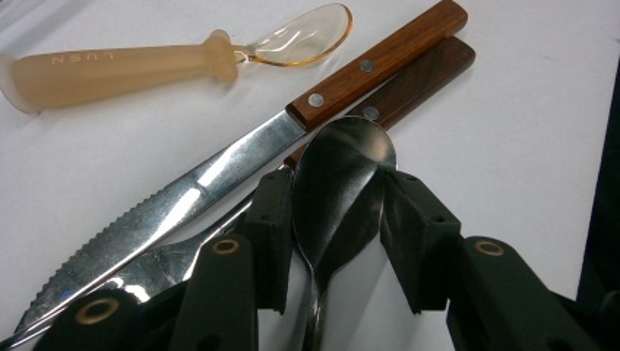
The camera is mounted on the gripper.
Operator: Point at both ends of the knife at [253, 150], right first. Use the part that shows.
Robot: [461, 4] and [9, 324]
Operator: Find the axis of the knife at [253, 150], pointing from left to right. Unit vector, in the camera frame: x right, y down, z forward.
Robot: (0.76, -0.59, 0.26)
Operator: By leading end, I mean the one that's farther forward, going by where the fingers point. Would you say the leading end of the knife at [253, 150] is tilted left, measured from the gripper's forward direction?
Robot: No
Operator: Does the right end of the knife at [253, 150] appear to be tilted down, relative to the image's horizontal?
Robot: No
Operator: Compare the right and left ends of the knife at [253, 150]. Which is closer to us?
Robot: Left
